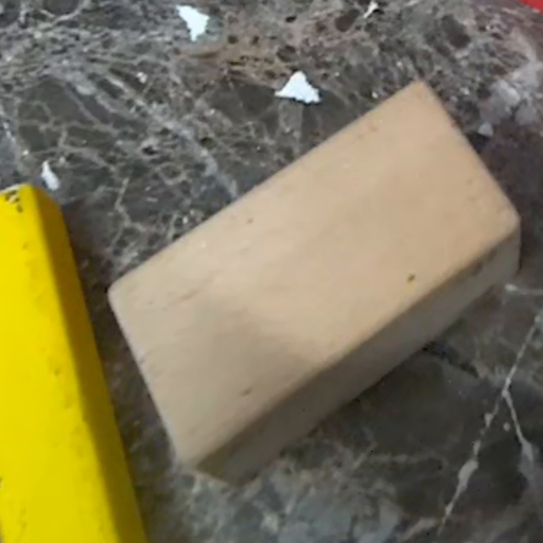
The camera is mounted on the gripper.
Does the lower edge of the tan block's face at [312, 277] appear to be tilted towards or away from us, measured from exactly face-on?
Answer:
Towards us
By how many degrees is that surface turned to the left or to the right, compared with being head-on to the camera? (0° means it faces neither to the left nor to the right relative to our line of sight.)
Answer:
To the left by 9 degrees
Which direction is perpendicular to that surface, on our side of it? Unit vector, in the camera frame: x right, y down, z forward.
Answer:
[-0.19, -0.25, -0.95]
